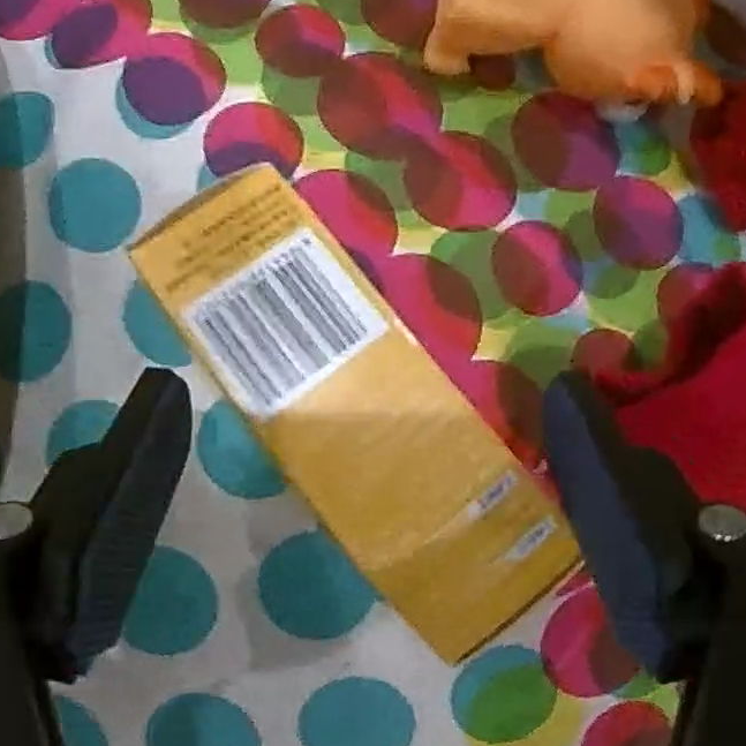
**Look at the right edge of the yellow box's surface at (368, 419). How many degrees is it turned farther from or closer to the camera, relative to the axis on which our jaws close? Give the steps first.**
Normal (right, down, forward): x=0.09, y=-0.17, z=-0.98
Line between the fingertips: x=1.00, y=0.00, z=0.03
Result: farther by 3 degrees

